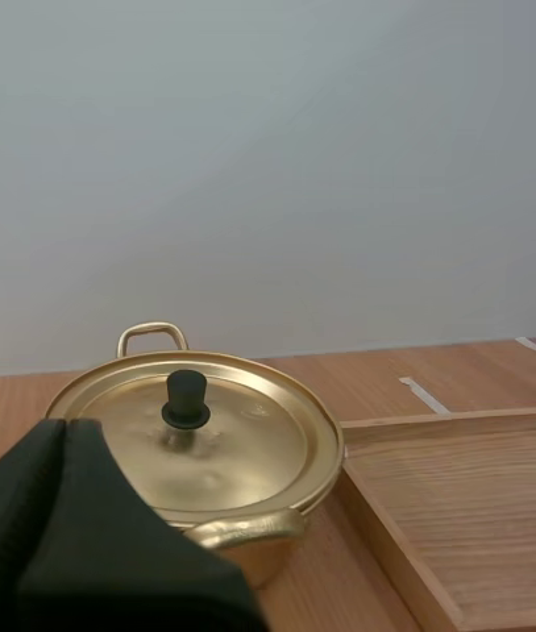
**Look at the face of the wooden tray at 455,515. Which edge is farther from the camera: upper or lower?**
The upper edge

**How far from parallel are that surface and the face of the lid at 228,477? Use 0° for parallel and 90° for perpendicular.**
2°

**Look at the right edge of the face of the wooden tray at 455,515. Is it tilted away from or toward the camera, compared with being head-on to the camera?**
Away from the camera

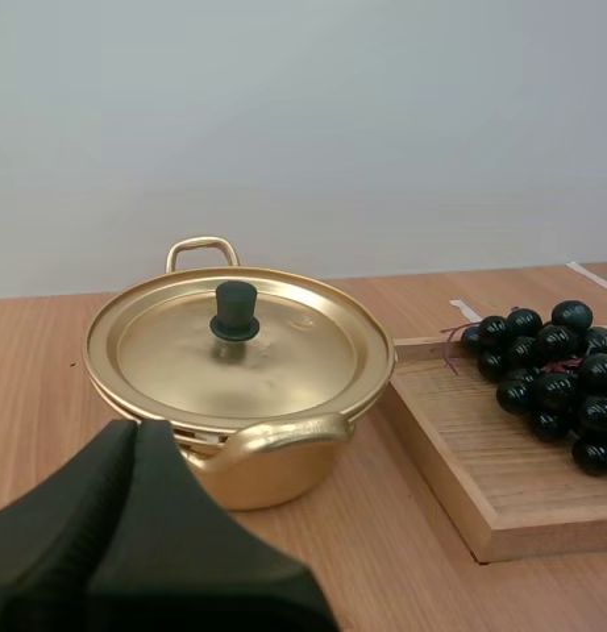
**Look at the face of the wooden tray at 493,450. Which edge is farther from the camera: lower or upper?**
The upper edge

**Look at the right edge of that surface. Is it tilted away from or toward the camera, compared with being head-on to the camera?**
Away from the camera

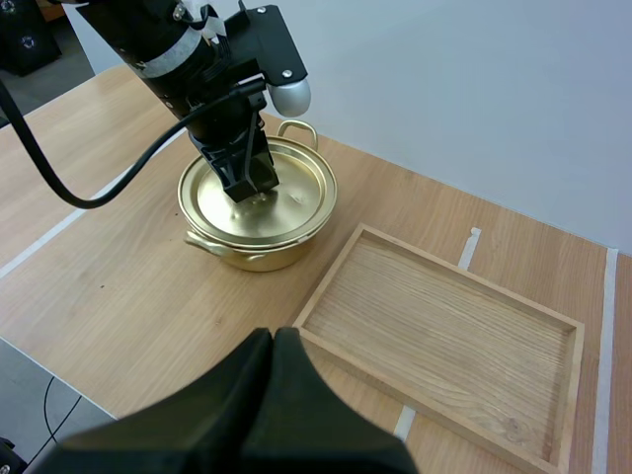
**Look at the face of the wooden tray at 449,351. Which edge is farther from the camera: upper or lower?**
The upper edge

